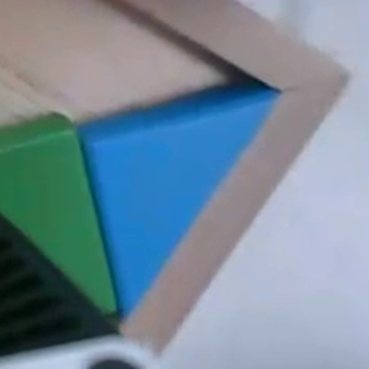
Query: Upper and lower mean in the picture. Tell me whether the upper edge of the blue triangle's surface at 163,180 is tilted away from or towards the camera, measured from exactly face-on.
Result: Towards.
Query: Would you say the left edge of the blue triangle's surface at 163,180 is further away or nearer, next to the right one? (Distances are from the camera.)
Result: Nearer.
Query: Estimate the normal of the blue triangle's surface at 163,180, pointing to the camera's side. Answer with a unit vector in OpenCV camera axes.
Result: x=0.43, y=0.37, z=-0.82
